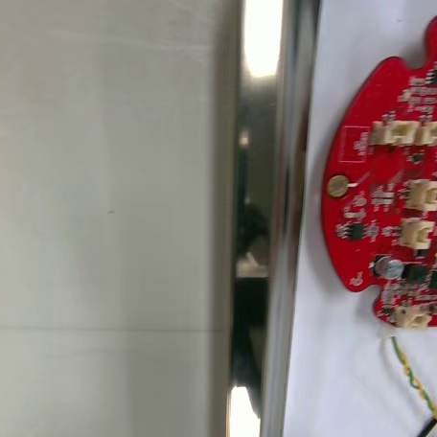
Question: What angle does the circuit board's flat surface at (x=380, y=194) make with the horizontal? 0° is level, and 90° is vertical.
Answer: 6°.

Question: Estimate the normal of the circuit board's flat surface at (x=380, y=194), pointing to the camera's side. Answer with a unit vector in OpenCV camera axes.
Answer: [-0.02, 0.02, -1.00]

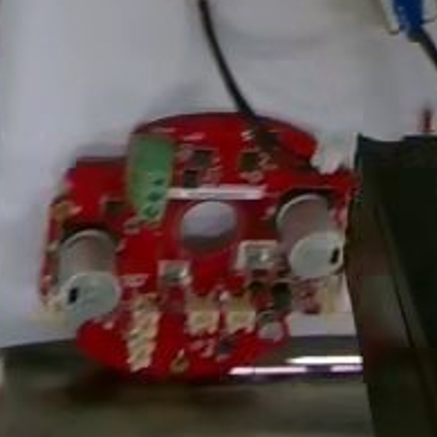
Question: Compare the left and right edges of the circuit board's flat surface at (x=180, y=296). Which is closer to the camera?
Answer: Left.

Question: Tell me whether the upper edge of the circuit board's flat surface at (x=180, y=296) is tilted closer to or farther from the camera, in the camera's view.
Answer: Closer.

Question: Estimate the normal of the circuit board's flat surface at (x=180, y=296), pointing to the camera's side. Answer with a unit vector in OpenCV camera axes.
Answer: [0.22, 0.64, -0.73]

